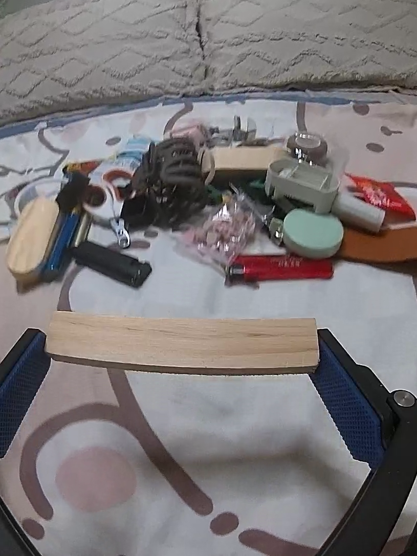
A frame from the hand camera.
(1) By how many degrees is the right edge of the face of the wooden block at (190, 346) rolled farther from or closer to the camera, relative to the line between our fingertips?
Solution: 4° closer.
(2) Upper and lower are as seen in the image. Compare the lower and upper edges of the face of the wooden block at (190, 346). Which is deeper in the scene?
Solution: Upper.
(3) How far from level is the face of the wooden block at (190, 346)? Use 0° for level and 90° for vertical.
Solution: 12°.
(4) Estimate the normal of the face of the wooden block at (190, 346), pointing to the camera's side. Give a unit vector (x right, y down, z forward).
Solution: (0.00, -0.51, -0.86)
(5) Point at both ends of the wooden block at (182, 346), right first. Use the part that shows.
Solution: (318, 348) and (46, 332)
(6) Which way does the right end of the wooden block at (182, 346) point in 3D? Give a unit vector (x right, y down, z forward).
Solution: (1.00, 0.03, -0.01)
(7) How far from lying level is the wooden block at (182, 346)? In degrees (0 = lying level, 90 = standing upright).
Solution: 7°.
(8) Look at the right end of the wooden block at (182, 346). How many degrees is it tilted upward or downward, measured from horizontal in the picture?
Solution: 3° down.
